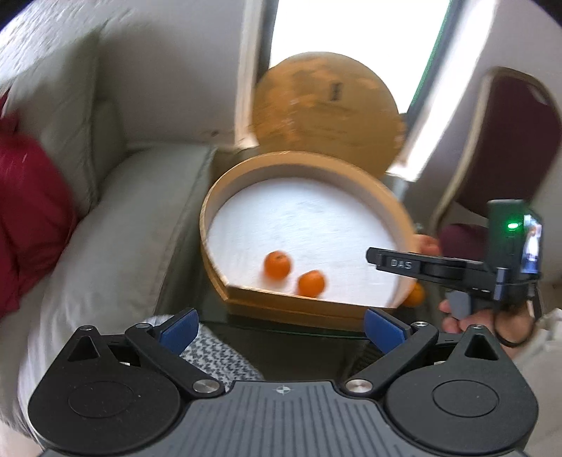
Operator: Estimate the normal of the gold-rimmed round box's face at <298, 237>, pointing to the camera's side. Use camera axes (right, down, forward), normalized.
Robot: [0.13, -0.63, -0.76]
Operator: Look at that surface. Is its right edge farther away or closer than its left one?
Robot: farther away
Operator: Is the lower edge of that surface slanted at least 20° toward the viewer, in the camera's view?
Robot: yes
